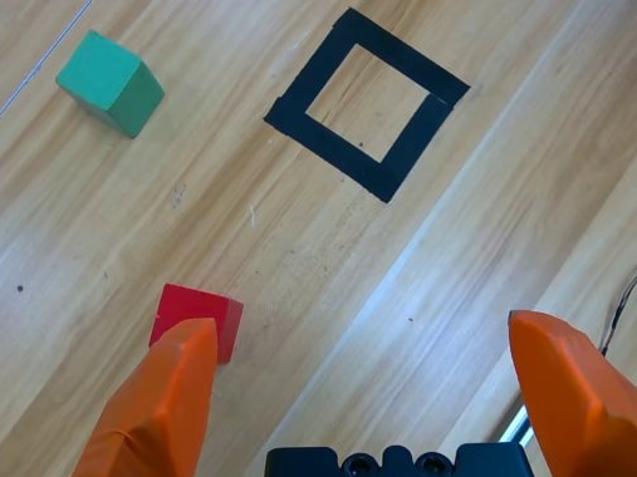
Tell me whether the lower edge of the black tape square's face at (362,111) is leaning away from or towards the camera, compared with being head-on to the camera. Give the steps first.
Normal (right, down, forward): [-0.04, -0.23, -0.97]
Result: Towards the camera

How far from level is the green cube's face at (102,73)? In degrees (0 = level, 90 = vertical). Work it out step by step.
Normal (right, down, forward): [-0.05, -0.21, -0.98]
Up: [-0.04, -0.23, -0.97]
Result: 1°

